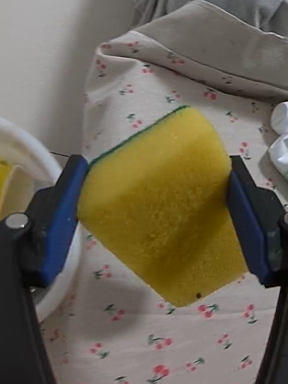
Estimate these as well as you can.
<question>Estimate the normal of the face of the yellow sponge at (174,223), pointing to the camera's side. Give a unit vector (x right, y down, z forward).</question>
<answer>[0.10, 0.43, -0.90]</answer>
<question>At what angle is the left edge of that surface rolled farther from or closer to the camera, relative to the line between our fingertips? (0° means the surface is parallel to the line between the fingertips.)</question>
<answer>7° closer to the camera</answer>
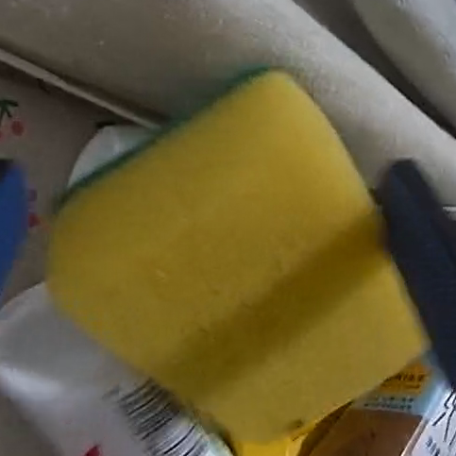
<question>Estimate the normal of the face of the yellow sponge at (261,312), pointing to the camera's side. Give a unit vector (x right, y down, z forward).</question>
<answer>[0.24, 0.59, -0.77]</answer>
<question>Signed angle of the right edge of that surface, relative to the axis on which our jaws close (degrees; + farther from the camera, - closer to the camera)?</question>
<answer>11</answer>
